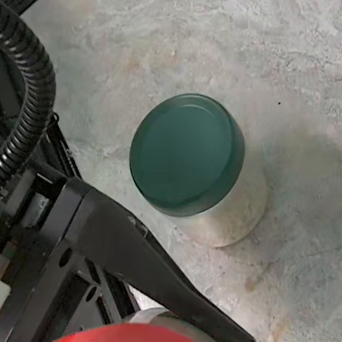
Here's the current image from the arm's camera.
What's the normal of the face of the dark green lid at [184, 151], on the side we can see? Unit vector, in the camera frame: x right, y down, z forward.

[-0.37, -0.34, -0.86]

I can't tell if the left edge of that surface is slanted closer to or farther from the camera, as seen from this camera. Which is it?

farther

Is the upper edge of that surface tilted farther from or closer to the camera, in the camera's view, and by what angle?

farther by 23°

